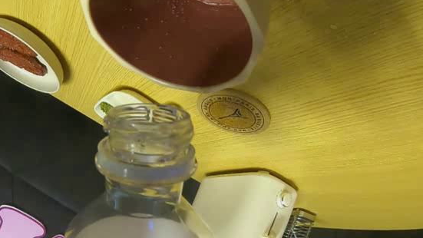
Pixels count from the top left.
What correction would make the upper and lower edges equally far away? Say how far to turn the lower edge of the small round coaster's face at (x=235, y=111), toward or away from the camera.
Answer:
turn it 51° toward the camera
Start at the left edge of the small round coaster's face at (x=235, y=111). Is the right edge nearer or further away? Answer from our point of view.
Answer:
nearer
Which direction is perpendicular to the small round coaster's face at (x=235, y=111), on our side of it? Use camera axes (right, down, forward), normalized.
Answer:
(-0.38, 0.76, -0.53)
